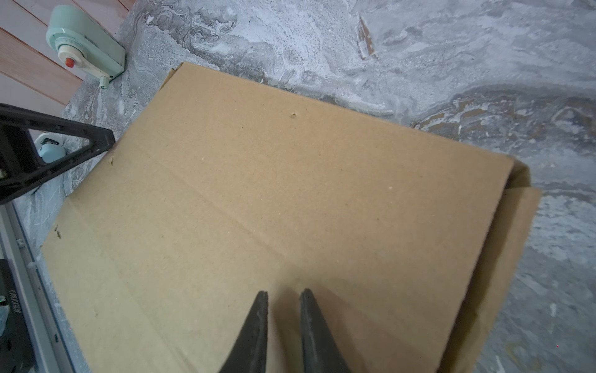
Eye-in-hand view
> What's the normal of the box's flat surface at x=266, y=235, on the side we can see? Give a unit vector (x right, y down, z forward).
x=-0.27, y=-0.35, z=-0.90
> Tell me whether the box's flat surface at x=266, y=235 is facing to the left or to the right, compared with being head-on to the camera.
to the left
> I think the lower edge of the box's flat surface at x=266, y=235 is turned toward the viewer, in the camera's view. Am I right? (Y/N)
Y
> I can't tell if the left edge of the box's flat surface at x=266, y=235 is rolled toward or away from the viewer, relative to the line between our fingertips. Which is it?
away from the viewer
